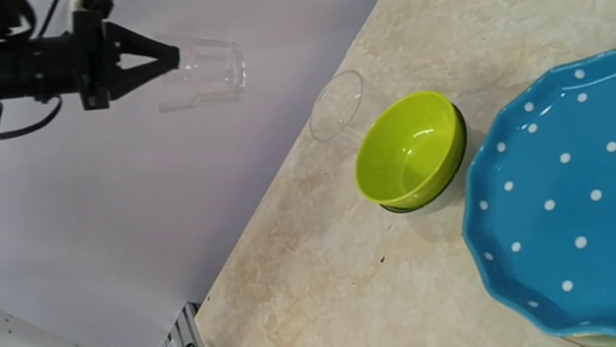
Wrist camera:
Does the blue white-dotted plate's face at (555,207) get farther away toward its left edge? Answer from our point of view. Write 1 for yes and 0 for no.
1
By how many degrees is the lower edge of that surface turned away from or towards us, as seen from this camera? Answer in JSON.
{"direction": "towards", "degrees": 22}
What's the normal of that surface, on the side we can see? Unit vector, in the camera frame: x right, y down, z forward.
(-0.72, -0.39, -0.57)
